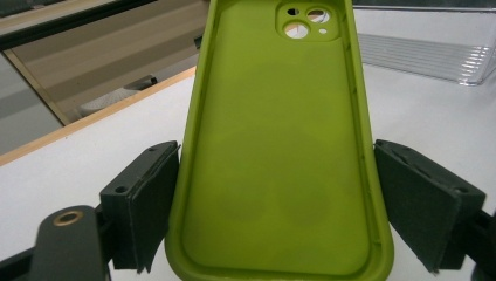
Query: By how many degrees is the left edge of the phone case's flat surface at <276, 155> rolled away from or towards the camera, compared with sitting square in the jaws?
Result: away from the camera by 2 degrees
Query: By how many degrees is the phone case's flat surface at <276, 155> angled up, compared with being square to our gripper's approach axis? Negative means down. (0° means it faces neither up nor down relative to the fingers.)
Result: 44
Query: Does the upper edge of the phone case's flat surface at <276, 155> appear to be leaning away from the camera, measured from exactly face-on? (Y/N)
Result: Y
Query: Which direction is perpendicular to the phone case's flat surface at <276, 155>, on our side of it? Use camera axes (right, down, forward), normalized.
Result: (-0.04, -0.44, -0.90)
